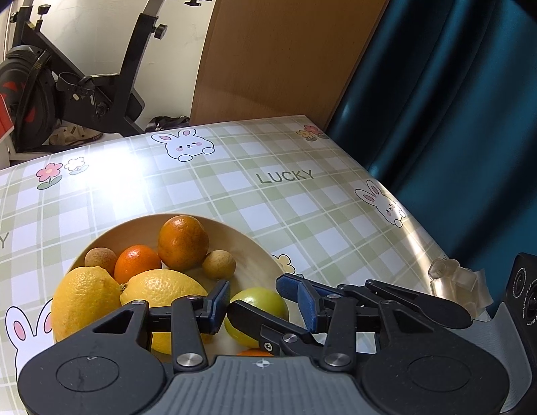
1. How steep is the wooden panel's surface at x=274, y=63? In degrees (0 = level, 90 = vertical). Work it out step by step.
Normal (right, down, forward): x=0.07, y=0.74, z=-0.67
Up: x=0.28, y=-0.68, z=-0.68
Result: 88°
